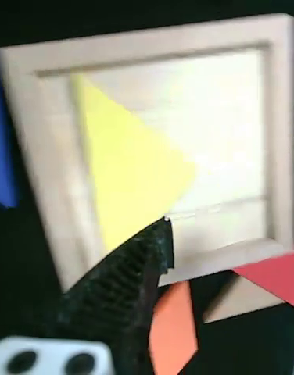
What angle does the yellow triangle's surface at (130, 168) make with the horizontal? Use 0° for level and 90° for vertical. 1 degree
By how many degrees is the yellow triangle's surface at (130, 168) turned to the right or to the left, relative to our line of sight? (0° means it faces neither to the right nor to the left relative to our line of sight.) 6 degrees to the right
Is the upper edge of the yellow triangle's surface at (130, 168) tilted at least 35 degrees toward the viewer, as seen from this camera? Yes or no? no
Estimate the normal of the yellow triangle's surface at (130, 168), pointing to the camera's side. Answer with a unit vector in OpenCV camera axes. x=0.14, y=0.30, z=-0.94
